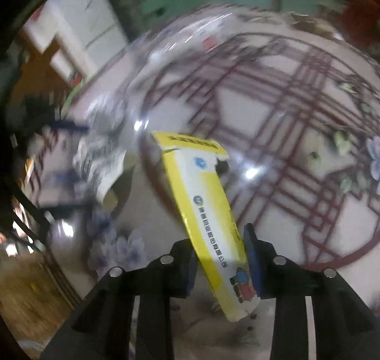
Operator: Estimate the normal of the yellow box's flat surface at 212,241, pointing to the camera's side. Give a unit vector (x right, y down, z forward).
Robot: x=0.34, y=-0.28, z=-0.90
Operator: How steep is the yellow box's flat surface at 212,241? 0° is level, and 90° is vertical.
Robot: 33°
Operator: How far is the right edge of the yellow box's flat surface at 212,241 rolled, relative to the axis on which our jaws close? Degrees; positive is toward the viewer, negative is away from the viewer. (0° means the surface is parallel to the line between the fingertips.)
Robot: -30
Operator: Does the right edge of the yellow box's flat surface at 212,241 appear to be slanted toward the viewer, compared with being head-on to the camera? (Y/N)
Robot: N
